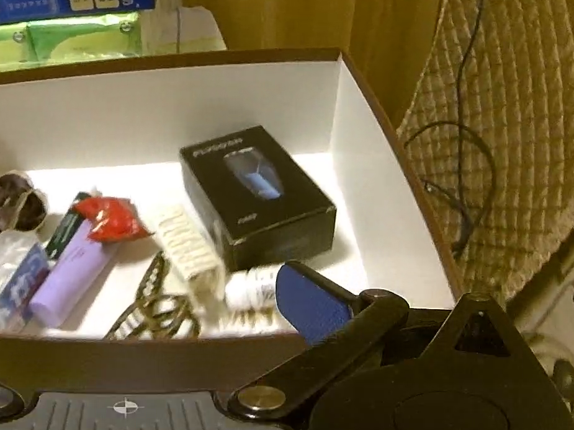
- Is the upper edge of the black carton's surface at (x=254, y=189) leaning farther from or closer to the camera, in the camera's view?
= farther from the camera
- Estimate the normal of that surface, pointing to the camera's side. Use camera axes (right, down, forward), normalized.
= (0.00, -0.75, -0.66)
